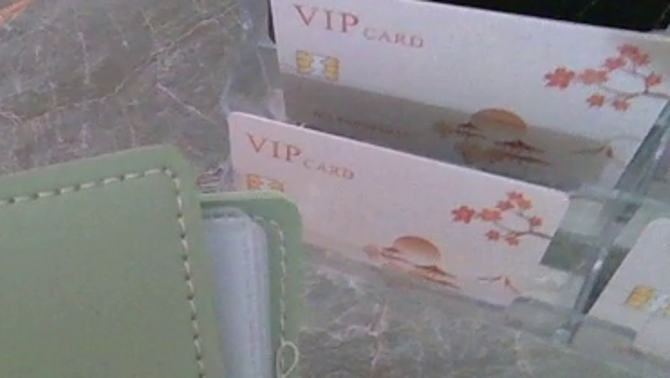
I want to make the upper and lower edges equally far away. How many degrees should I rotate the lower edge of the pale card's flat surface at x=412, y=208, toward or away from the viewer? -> turn it toward the viewer by 48°
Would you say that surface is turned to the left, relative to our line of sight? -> yes
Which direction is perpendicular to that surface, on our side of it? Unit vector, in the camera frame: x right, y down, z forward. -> (-0.36, 0.69, -0.63)
